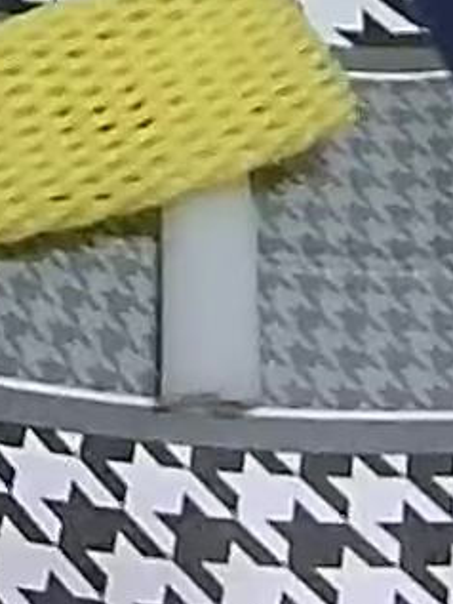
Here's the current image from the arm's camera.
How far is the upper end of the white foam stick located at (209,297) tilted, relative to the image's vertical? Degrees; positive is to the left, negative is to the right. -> 1
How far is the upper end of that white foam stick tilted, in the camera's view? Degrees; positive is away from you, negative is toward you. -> 21
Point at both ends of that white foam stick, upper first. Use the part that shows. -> (205,185) and (211,407)
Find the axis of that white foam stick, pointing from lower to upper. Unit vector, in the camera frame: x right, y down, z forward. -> (-0.06, -0.93, 0.35)
